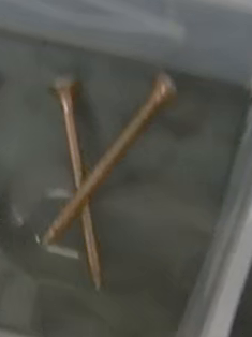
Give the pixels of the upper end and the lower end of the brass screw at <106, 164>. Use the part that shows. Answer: <172, 79> and <45, 244>
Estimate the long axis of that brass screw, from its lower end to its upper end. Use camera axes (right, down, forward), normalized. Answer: [0.65, -0.76, -0.03]
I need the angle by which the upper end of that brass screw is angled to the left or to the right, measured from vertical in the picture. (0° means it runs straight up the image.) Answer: 38° right
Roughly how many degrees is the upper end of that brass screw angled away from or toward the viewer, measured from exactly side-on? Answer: 3° toward
